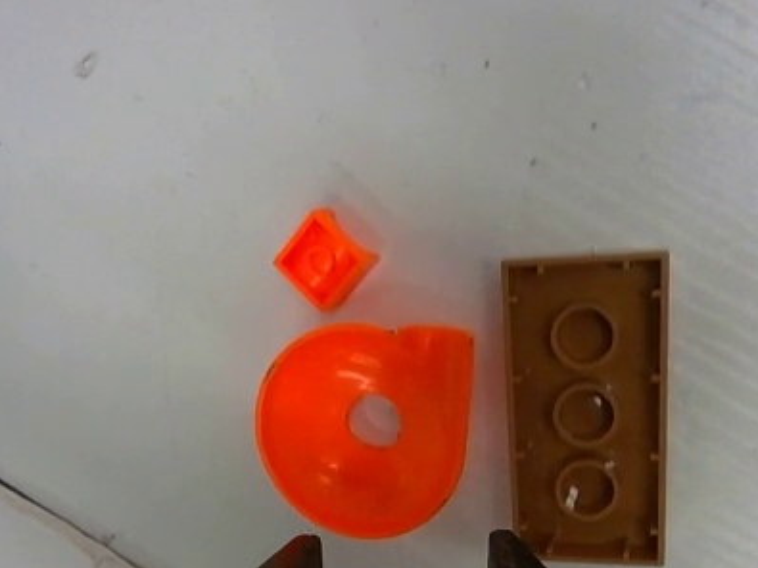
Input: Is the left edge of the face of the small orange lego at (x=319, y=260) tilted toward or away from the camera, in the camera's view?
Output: Away.
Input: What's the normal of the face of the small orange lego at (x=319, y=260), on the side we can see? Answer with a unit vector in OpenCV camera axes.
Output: (-0.27, 0.05, -0.96)
